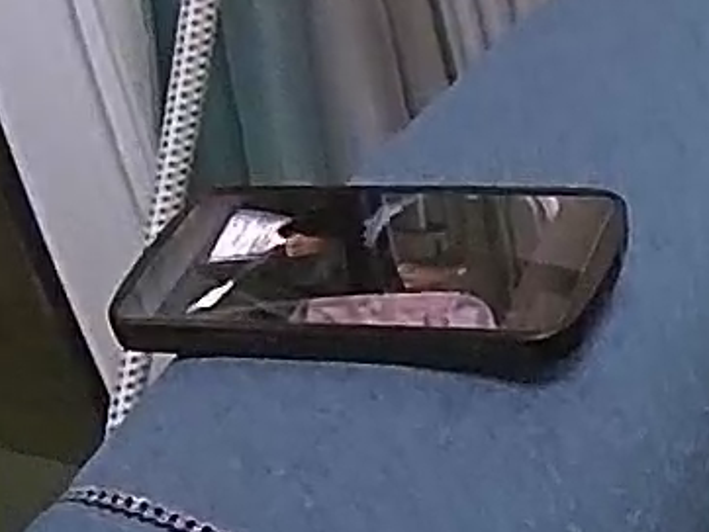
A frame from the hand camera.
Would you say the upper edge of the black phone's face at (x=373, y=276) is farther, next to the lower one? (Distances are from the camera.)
Yes.
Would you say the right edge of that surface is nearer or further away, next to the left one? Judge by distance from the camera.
Nearer.
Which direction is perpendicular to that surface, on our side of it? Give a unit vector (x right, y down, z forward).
[-0.23, -0.81, -0.54]
